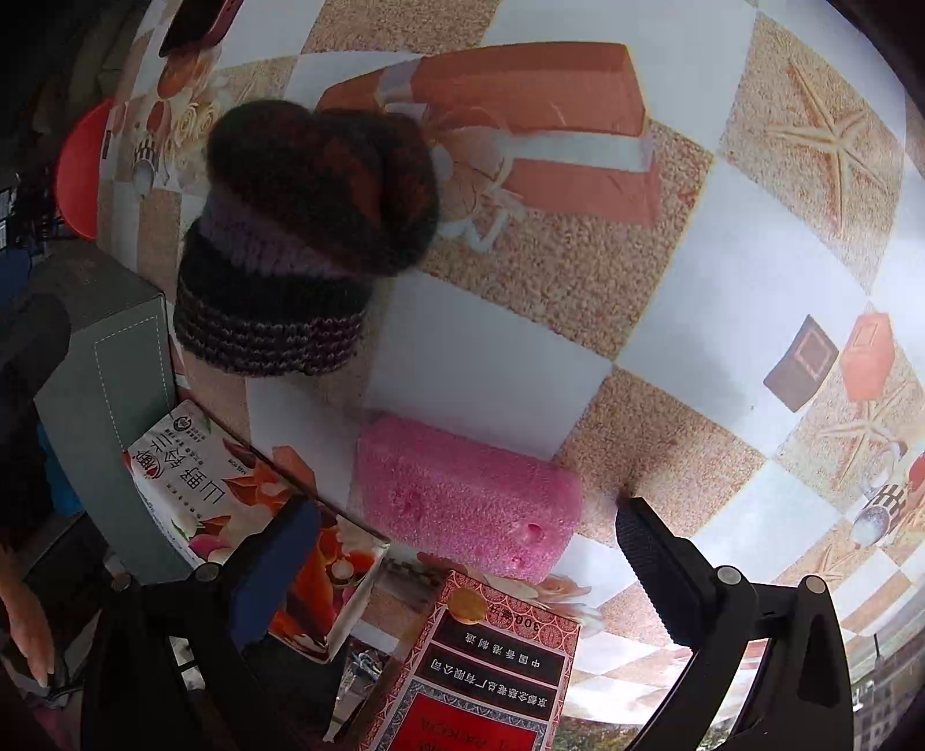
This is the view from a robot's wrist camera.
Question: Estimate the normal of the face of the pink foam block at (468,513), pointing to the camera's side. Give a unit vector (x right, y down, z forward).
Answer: [-0.27, 0.25, -0.93]

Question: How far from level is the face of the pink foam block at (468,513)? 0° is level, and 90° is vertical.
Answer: 10 deg.

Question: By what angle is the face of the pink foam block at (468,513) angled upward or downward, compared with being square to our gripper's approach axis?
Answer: Down by 4 deg.

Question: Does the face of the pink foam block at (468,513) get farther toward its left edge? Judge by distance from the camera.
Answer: Yes.

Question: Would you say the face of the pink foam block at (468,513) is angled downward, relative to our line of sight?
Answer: Yes.

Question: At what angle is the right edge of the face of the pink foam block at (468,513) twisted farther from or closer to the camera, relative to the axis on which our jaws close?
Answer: Closer by 15 deg.

